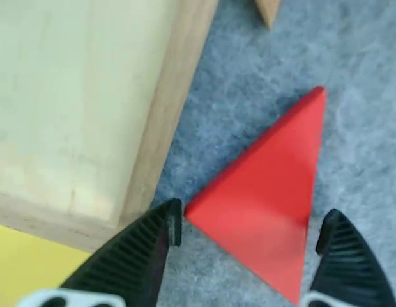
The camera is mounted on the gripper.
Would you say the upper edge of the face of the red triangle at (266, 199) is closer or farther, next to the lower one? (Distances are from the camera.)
Closer.
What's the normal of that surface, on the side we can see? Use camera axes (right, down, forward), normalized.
x=-0.05, y=0.38, z=-0.92
